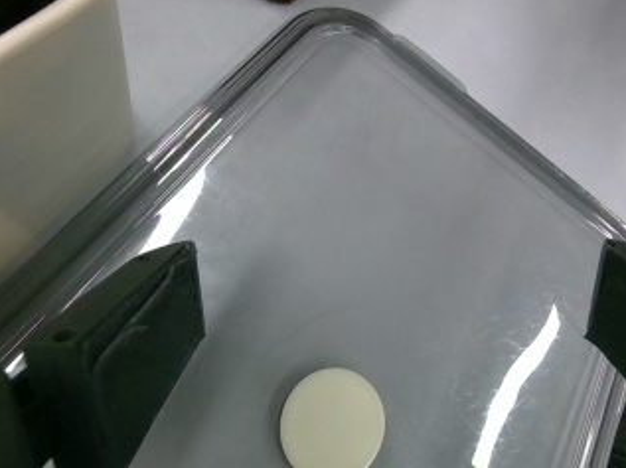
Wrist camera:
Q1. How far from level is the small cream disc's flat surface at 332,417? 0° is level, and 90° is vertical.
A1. 0 deg

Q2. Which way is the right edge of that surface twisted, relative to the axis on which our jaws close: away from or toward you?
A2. away from me

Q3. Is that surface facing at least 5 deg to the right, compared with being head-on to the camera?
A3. yep

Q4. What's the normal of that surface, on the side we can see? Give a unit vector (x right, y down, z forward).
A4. [0.24, -0.27, -0.93]

